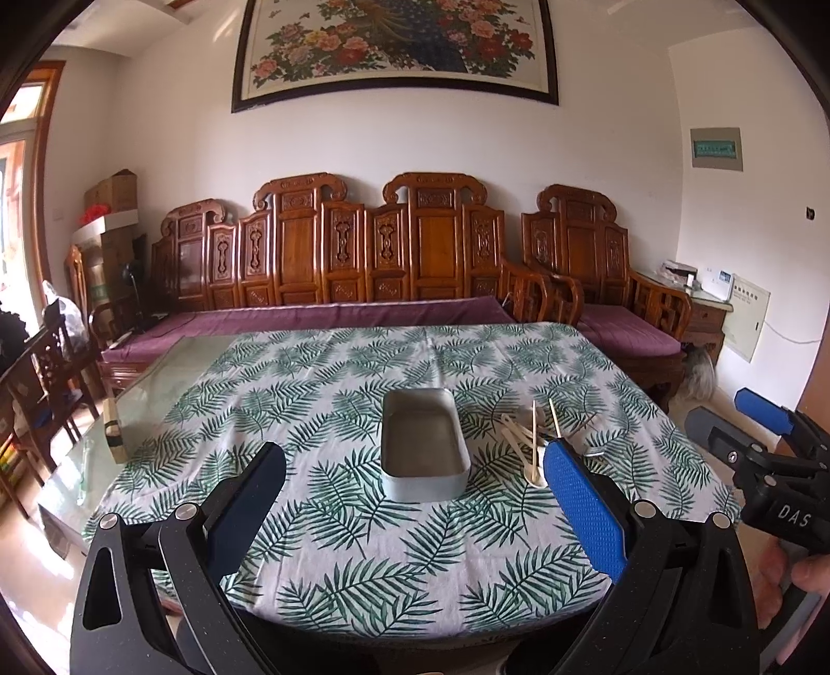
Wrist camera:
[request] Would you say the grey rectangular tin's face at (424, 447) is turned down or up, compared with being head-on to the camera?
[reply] Up.
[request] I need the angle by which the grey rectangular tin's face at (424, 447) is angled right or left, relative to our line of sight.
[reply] 2 degrees right.
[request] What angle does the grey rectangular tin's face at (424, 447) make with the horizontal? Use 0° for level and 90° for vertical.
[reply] 1 degree.
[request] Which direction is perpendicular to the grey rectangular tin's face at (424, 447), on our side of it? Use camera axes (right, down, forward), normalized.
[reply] [0.01, -0.90, -0.43]
